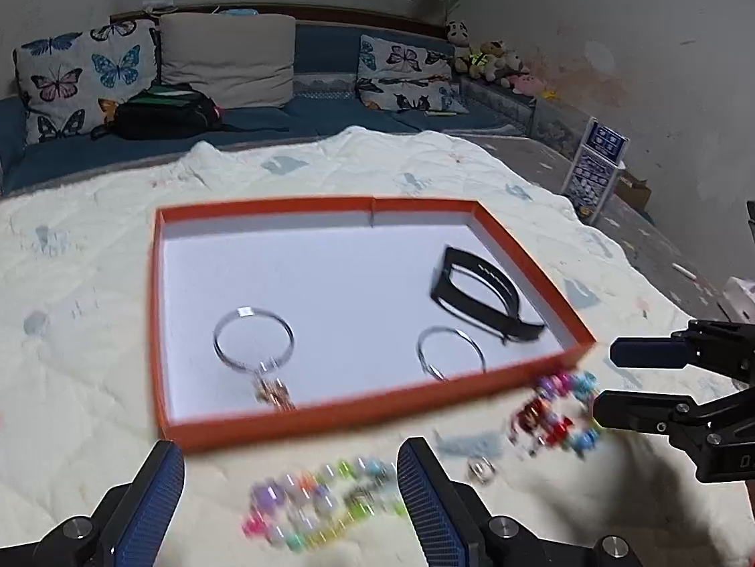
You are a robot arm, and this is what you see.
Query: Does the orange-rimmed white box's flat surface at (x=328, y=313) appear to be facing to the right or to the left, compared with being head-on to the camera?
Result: To the right
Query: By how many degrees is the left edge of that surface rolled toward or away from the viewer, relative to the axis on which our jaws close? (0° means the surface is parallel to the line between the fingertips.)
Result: 4° toward the viewer
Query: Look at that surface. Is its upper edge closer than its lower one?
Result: No
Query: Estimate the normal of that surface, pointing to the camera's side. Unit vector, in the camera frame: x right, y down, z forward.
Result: [0.23, -0.74, -0.63]
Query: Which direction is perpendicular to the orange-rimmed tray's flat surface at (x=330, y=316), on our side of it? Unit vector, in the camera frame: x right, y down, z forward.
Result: [0.23, -0.74, -0.63]
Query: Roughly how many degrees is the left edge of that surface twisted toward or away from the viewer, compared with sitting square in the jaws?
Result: 4° toward the viewer
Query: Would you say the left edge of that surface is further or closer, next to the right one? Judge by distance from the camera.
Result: Closer
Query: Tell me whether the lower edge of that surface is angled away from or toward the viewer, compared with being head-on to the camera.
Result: Toward the viewer
